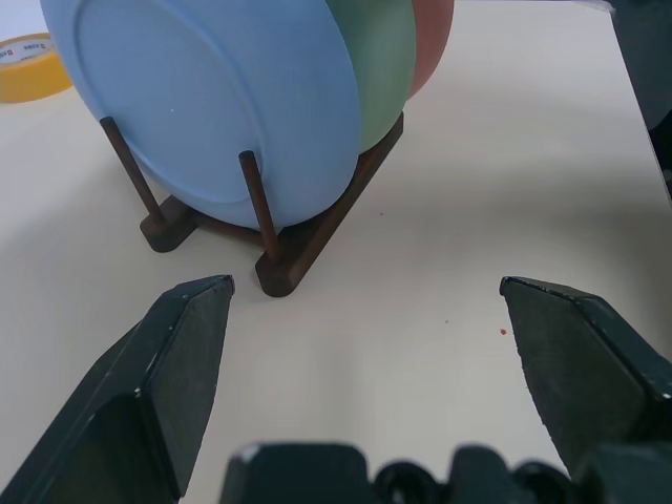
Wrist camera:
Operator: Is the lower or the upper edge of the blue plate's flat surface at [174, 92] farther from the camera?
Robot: Lower
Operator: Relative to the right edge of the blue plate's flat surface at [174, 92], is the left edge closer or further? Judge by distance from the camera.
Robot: Further
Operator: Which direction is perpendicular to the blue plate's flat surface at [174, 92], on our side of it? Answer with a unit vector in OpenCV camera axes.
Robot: x=-0.44, y=0.68, z=-0.58
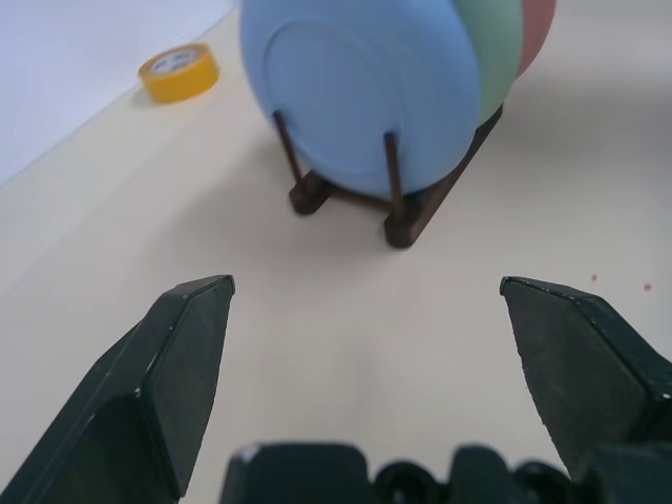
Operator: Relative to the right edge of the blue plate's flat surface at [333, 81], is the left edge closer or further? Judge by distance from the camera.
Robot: Further
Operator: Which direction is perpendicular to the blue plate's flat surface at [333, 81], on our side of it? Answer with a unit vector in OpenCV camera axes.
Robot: x=-0.53, y=0.70, z=-0.48
